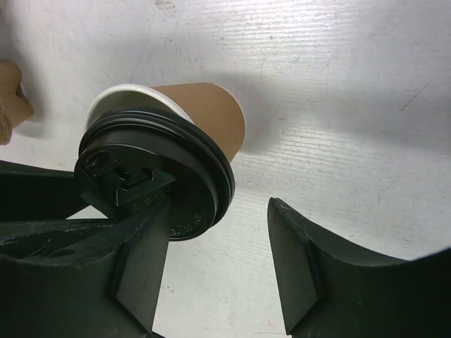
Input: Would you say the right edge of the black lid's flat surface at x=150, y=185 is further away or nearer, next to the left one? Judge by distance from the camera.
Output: nearer
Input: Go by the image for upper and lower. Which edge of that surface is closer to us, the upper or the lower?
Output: the upper edge
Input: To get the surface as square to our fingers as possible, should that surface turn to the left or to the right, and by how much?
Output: turn it to the right by 8°
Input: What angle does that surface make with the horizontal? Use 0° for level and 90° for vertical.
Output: 20°
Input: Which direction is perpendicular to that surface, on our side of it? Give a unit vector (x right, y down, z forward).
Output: [-0.13, 0.61, -0.79]
